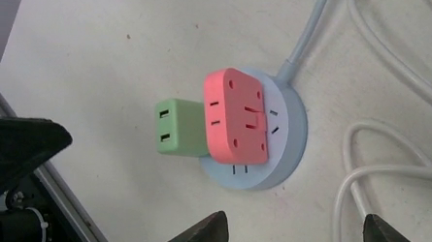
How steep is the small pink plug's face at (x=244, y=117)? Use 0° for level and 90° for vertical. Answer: 88°
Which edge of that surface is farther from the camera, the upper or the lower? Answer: upper
